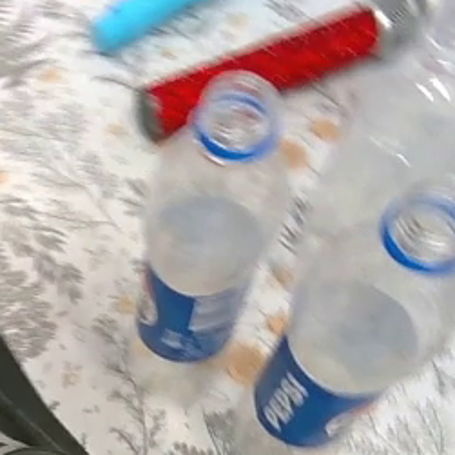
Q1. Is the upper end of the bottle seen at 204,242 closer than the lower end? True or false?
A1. True.

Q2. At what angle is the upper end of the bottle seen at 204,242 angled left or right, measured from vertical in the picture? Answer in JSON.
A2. {"direction": "right", "degrees": 14}

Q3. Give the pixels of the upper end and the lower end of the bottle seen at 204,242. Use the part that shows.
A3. 248,73 and 165,394

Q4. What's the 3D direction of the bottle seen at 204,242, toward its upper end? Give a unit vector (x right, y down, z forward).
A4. (0.18, -0.68, -0.71)

